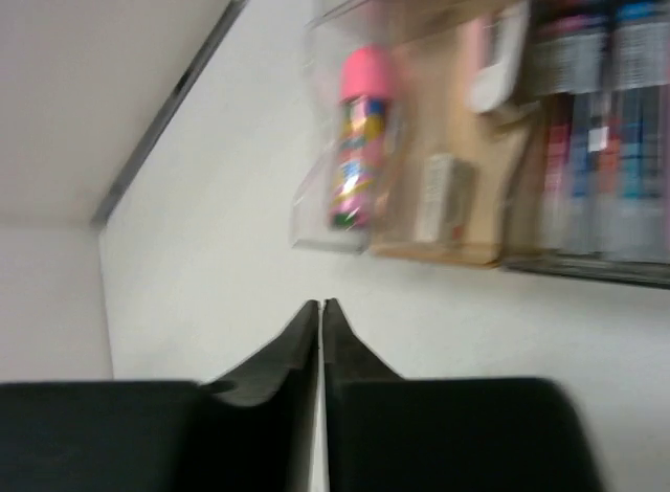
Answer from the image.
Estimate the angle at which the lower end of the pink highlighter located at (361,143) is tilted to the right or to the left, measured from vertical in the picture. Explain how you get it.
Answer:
Ends: lower (347,229); upper (376,46)
Result: Left by 9 degrees.
